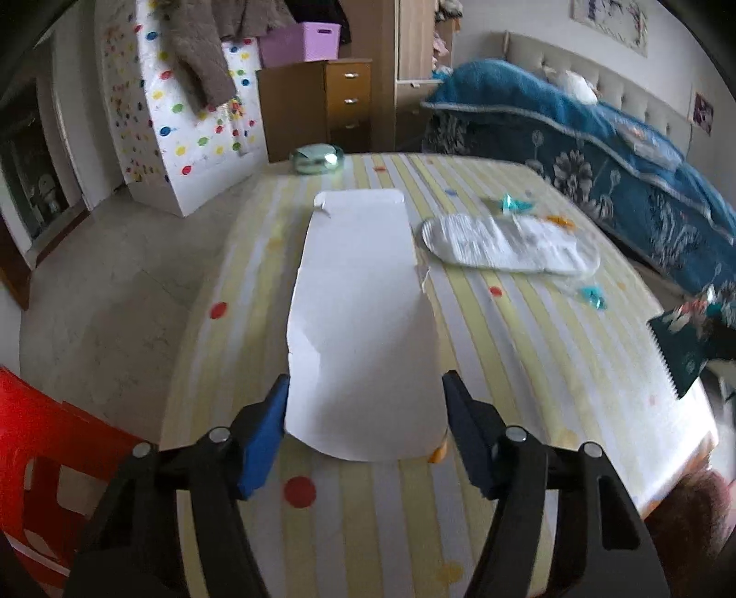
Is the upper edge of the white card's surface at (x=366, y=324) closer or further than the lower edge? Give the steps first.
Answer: Normal (right, down, forward): x=-0.05, y=-0.67, z=-0.74
Result: Further.
